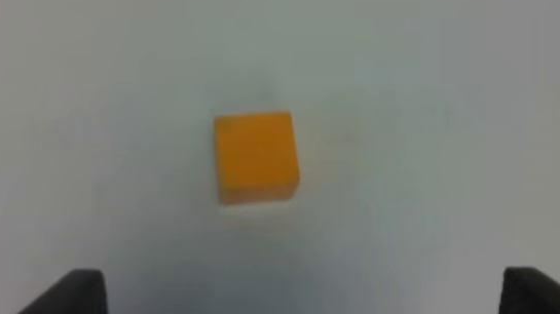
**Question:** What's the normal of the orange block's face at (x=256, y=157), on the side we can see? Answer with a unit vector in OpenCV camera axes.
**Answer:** [0.09, -0.34, -0.94]

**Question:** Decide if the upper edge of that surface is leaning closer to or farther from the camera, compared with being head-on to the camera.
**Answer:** farther

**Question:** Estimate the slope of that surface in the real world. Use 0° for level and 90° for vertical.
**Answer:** 0°

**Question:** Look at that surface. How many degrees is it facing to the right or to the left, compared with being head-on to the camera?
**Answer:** 3° right

